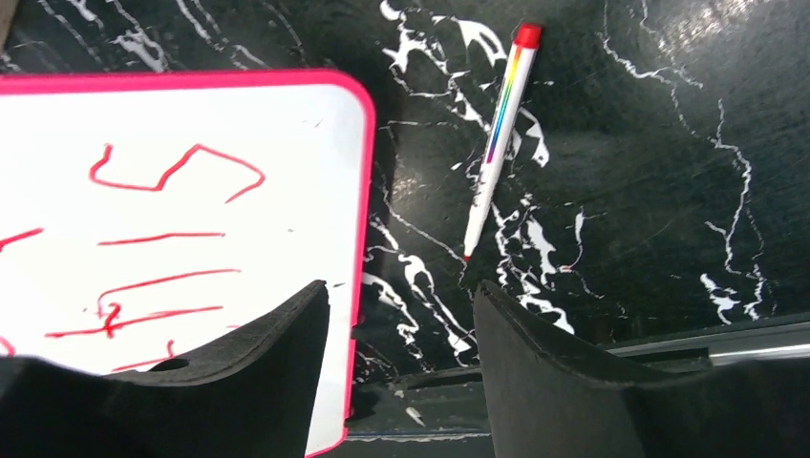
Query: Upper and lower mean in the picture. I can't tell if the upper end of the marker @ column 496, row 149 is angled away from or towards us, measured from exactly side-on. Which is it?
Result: towards
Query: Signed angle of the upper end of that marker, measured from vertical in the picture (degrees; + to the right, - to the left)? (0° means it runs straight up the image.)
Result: 15
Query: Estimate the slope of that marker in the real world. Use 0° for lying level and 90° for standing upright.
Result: 2 deg
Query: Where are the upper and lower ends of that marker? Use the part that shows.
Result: column 530, row 24 and column 465, row 260
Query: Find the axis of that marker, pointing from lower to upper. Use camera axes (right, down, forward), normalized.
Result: [0.09, -0.74, -0.67]
